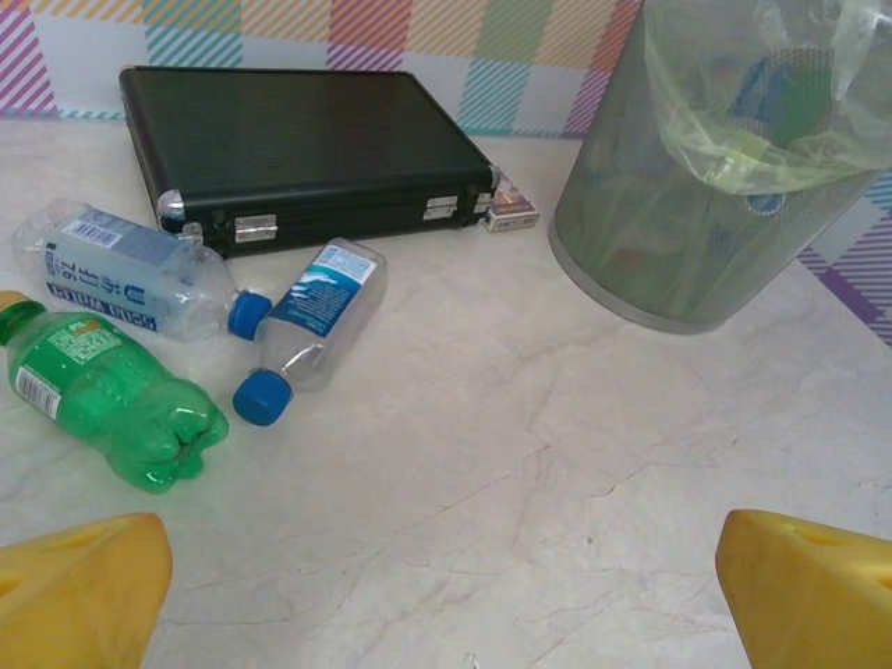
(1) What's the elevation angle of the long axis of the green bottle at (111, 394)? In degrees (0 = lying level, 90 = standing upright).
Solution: 6 degrees
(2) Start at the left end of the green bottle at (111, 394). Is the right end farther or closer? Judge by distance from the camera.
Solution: closer
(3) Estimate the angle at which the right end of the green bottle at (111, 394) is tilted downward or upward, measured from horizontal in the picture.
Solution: down by 39 degrees
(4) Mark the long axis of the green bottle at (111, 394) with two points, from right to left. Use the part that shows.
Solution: (202, 468) and (7, 310)
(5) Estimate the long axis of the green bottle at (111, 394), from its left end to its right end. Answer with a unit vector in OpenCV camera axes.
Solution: [0.81, 0.59, -0.09]
